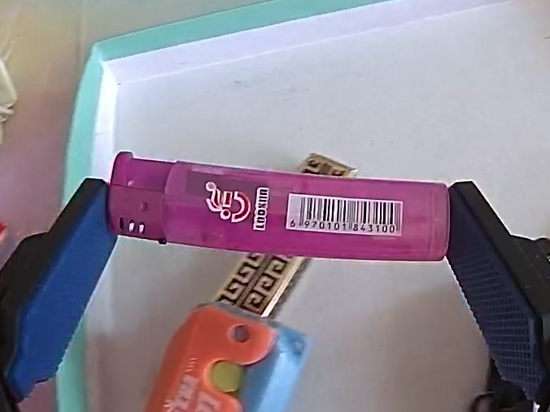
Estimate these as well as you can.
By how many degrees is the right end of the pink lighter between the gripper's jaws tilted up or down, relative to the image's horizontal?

5° down

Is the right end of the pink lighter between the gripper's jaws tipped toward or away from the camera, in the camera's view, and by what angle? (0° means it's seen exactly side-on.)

0°

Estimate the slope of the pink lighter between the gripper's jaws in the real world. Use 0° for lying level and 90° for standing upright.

10°

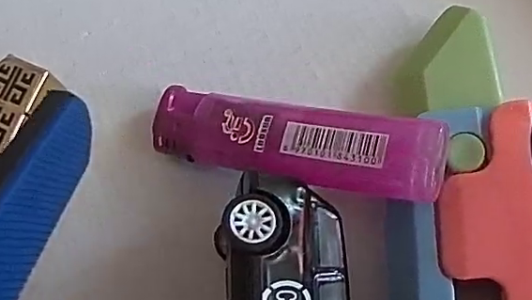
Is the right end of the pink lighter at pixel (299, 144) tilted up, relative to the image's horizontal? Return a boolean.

False

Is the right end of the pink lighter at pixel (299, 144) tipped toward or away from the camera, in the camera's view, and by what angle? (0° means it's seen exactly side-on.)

29° toward

